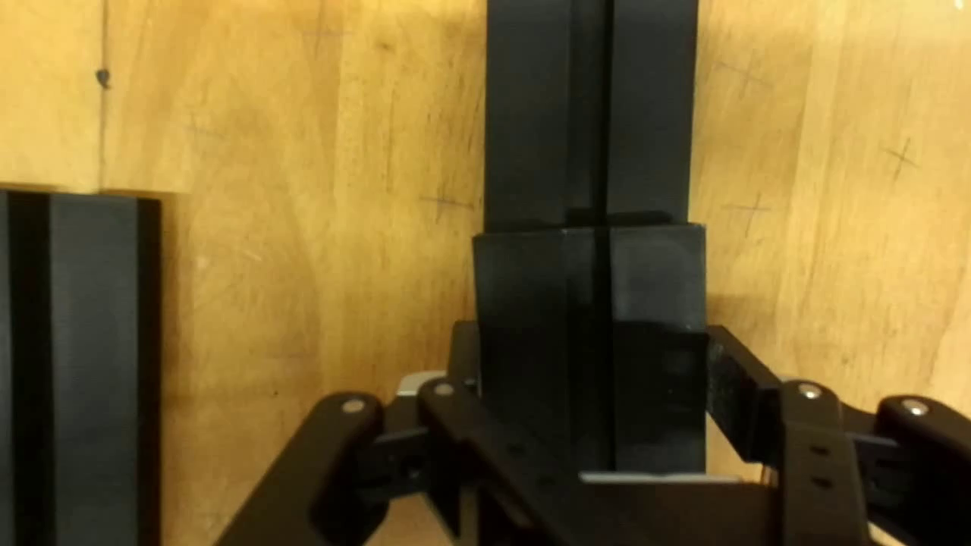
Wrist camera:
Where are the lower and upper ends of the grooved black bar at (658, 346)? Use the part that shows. (661, 473) and (655, 225)
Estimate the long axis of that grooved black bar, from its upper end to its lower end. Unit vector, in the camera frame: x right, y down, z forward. (0.05, 0.99, 0.09)
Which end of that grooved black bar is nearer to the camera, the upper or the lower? Upper
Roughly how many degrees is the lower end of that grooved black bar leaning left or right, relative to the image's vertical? 1° right
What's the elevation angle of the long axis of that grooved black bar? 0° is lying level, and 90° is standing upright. 0°
